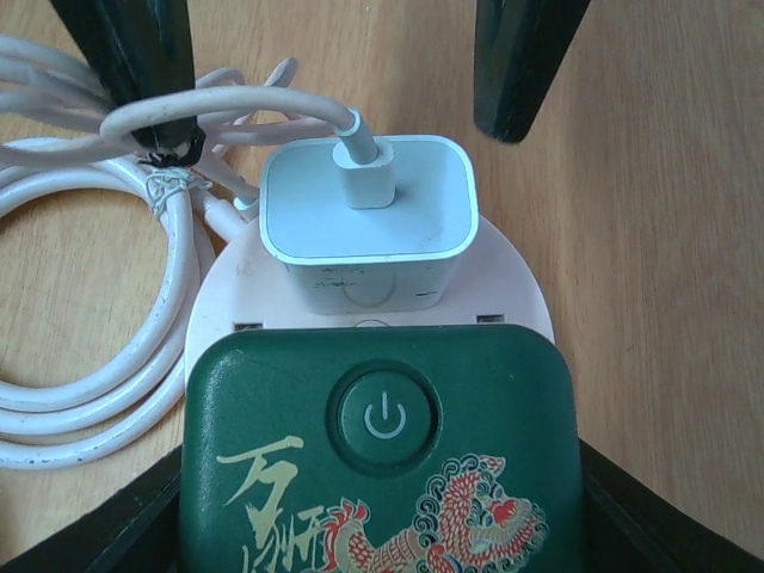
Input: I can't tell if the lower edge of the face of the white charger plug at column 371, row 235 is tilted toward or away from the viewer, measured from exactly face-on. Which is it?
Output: toward
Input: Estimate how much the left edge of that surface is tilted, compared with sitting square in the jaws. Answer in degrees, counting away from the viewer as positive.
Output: -2
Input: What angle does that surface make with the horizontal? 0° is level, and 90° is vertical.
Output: 3 deg
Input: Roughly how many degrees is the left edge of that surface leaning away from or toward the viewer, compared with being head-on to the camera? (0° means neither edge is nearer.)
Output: 1 deg toward
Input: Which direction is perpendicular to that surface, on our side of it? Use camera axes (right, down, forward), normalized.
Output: (0.04, -0.21, -0.98)
